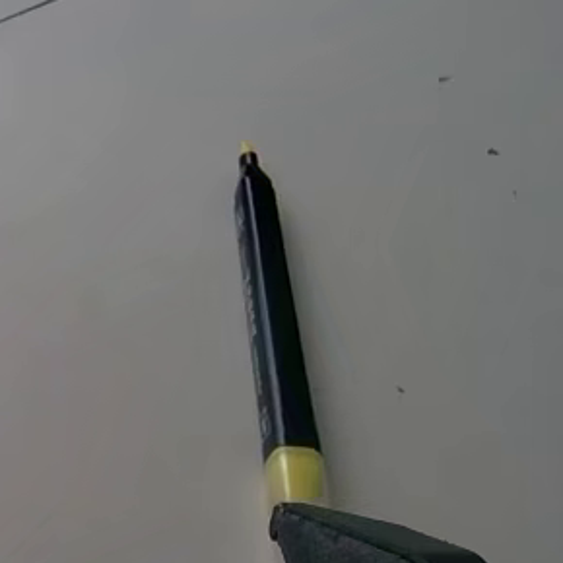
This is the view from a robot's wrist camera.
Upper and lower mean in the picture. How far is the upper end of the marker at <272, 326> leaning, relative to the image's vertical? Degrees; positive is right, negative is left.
-9
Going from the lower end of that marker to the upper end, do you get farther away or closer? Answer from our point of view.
farther away
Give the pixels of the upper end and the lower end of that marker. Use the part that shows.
<243, 143> and <299, 502>
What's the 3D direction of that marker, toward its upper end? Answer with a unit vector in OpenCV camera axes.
(-0.15, -0.74, 0.65)
